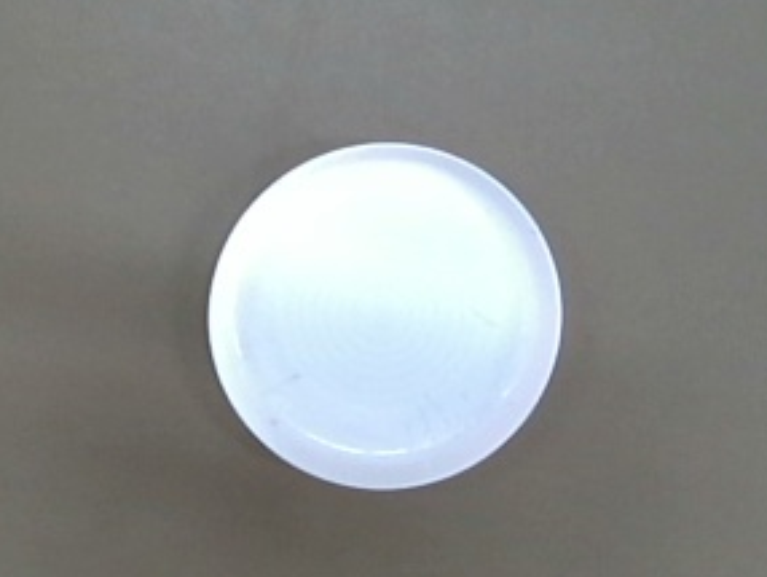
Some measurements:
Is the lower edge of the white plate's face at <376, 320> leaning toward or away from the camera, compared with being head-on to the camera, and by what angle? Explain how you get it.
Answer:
Normal (right, down, forward): (0.08, 0.20, -0.98)
Result: 13 deg away.
